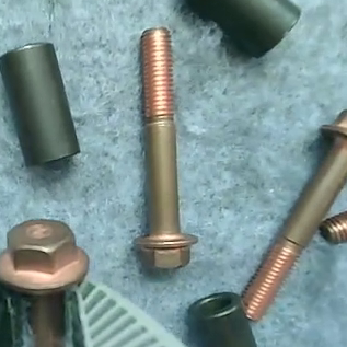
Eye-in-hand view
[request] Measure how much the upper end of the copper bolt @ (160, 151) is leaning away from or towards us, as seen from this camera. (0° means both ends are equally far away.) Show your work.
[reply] Ends: upper (156, 27); lower (165, 267)
Axis, lower to upper (right, down, forward): [-0.04, -1.00, 0.03]
Result: Away from us by 5°.
